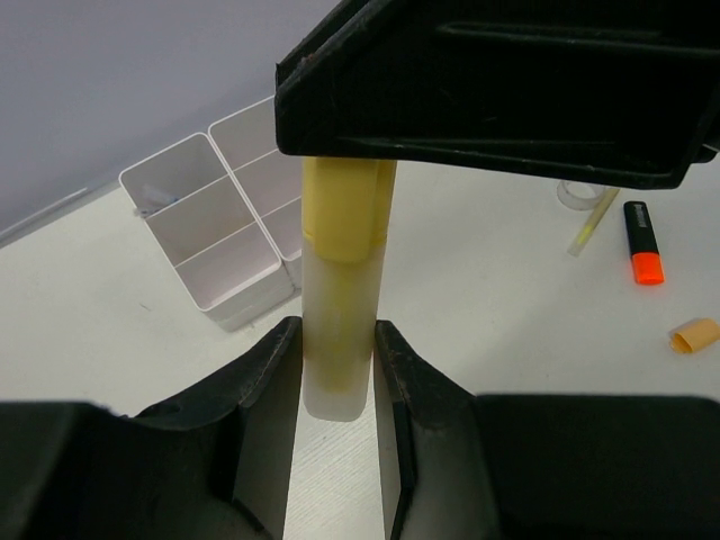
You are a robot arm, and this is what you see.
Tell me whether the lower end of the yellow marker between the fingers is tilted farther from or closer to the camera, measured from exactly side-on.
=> farther
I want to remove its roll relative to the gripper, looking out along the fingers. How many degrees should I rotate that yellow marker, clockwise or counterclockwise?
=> turn it 4 degrees CCW
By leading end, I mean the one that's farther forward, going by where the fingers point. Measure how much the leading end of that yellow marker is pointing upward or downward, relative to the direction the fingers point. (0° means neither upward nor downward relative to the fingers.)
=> 75 degrees up
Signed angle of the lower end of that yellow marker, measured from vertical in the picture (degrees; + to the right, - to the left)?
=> -3
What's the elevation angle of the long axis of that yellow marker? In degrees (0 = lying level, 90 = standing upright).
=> 61 degrees
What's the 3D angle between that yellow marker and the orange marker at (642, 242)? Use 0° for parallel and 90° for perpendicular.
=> 62 degrees
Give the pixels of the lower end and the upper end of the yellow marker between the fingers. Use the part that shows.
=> (334, 420) and (348, 158)
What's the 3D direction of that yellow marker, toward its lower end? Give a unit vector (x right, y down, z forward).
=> [-0.07, 0.82, 0.57]
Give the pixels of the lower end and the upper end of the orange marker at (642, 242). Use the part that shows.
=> (651, 284) and (633, 200)
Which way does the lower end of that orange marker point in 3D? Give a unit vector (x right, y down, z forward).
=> [-0.10, 0.88, -0.46]
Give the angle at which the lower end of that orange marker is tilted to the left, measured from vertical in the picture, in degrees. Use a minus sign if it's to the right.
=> -12
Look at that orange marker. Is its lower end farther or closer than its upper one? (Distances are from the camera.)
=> closer
